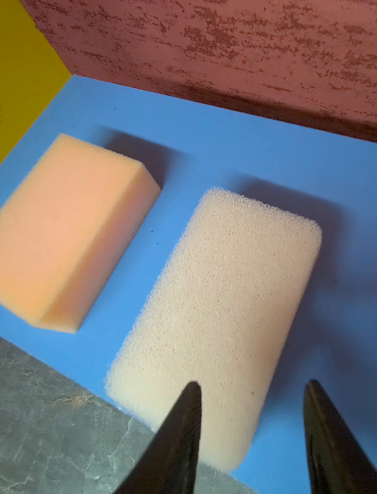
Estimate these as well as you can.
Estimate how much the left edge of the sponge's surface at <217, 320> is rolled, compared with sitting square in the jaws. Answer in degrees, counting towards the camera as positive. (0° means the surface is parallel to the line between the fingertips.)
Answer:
-9
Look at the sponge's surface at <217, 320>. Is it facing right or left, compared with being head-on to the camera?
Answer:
Left
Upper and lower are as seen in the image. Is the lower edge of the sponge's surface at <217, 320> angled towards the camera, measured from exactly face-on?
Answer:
Yes
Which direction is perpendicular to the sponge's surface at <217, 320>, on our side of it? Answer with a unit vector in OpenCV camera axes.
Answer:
(-0.34, -0.39, -0.86)
